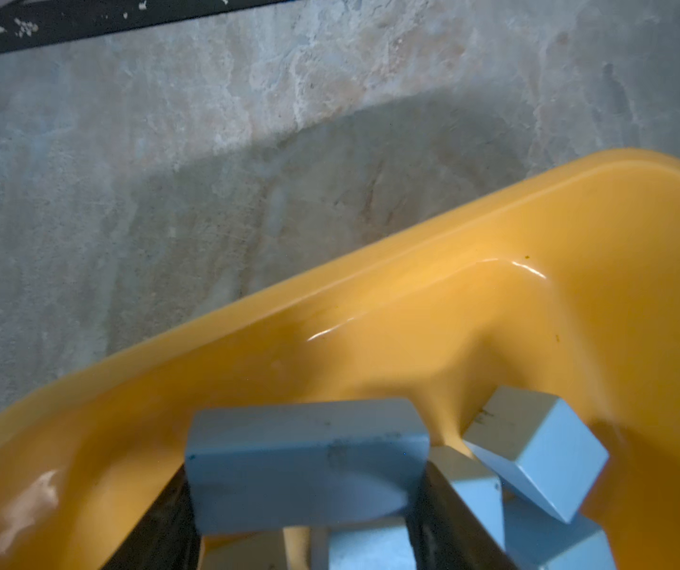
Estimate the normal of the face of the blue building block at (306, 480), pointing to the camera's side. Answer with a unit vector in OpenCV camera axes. (0.19, 0.23, -0.96)
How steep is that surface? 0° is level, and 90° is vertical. 24 degrees
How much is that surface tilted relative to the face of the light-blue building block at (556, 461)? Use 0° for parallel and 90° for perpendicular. 23 degrees
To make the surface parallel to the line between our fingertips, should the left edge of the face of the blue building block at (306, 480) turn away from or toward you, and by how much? turn it away from me by 4 degrees
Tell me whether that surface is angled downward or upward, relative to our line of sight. downward
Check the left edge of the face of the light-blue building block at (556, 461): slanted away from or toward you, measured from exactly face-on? toward me
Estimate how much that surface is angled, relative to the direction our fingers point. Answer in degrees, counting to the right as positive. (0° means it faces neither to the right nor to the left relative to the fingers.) 14
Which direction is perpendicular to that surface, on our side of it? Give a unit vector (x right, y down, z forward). (0.30, -0.15, -0.94)
